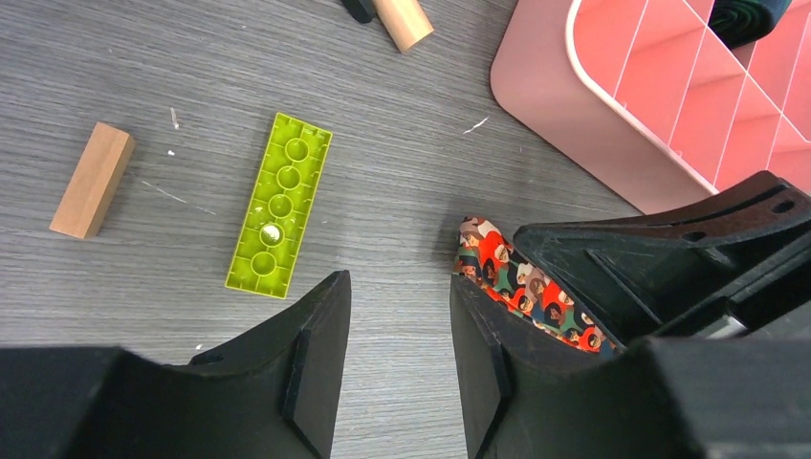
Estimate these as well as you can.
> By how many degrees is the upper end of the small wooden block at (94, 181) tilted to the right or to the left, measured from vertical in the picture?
23 degrees to the right.
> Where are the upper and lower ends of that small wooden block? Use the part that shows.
(117, 129) and (71, 235)
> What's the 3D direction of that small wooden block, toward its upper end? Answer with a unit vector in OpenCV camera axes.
x=0.30, y=-0.94, z=0.13
